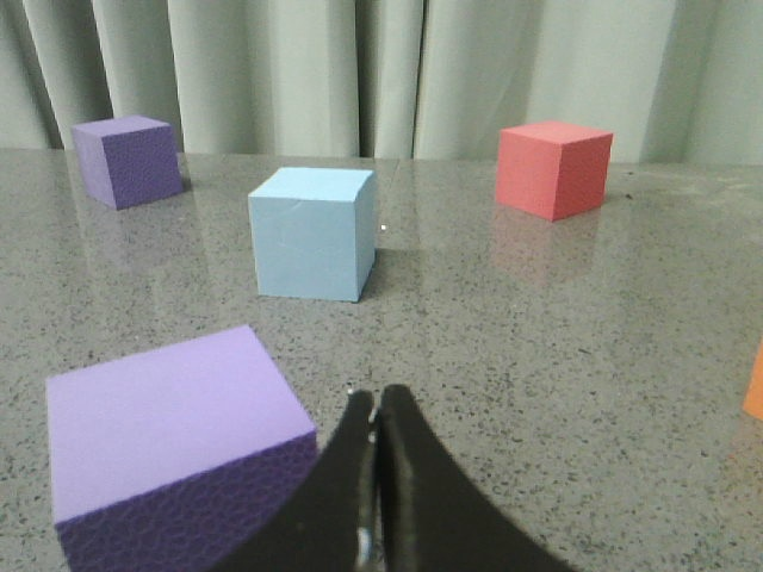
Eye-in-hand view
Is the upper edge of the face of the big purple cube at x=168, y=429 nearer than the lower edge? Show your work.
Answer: Normal (right, down, forward): x=0.00, y=-0.89, z=-0.46
Result: no
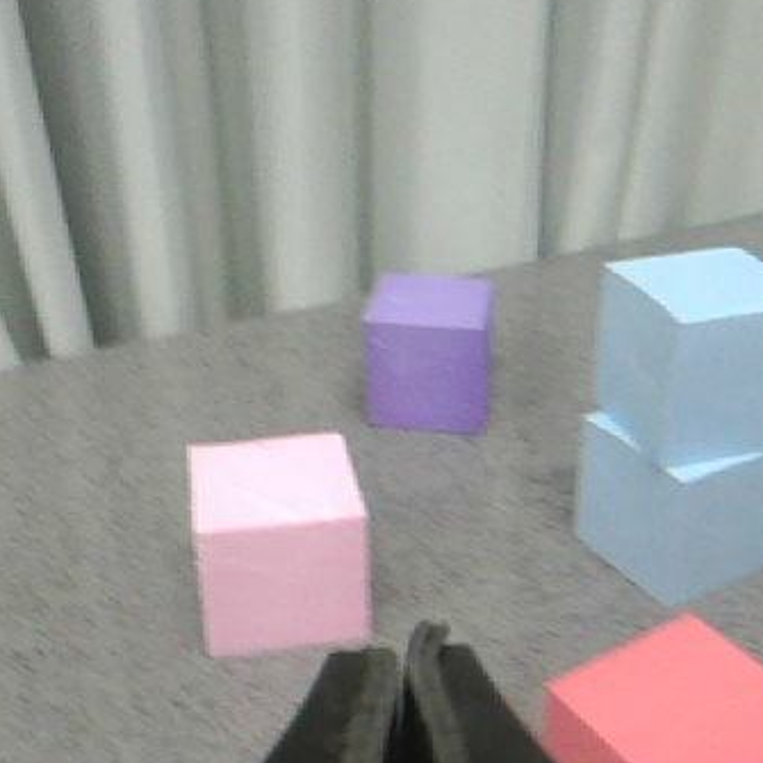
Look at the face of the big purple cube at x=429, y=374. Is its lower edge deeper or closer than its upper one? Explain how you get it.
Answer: Normal (right, down, forward): x=-0.20, y=0.47, z=-0.86
Result: deeper
